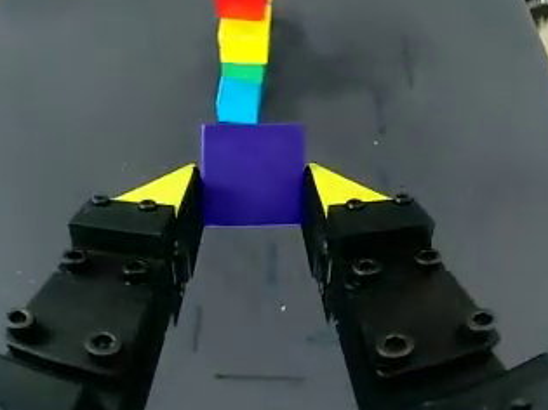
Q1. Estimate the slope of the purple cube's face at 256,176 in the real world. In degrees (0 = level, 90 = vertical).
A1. 23°

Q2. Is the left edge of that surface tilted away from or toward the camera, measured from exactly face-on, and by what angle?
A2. 4° toward

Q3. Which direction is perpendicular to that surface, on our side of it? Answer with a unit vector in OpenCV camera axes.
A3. [0.12, 0.17, -0.98]

